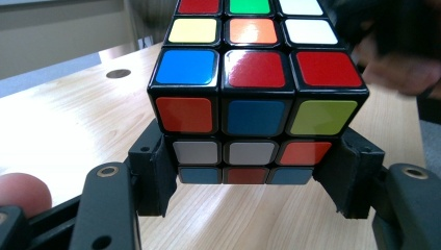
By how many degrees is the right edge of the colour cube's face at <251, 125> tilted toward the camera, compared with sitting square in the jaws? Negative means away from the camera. 2
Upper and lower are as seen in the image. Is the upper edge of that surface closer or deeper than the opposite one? Closer
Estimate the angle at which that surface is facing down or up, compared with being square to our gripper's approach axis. Down by 31 degrees
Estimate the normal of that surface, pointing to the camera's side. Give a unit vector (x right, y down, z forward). x=-0.03, y=0.76, z=-0.64
